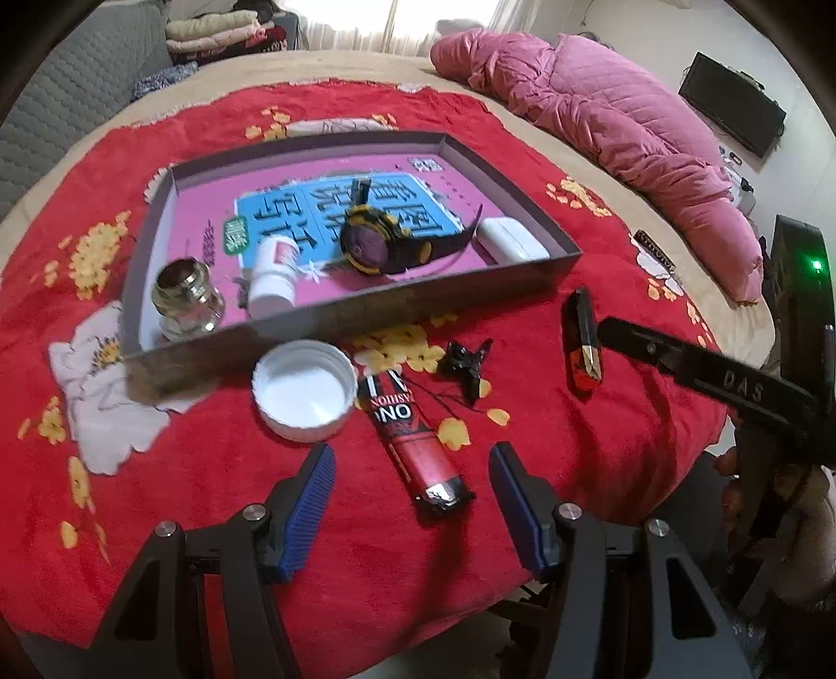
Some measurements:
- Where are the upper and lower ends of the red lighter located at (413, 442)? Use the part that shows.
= (375, 370) and (452, 512)
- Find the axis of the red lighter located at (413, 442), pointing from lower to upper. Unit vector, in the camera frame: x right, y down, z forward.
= [-0.45, -0.69, 0.56]
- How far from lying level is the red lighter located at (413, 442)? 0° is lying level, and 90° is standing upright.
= 10 degrees
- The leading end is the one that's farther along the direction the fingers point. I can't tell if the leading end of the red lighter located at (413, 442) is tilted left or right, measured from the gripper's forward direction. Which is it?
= left
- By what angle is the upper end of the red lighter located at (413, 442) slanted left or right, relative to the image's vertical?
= left by 28 degrees
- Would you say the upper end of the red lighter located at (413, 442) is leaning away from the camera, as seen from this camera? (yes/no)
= yes
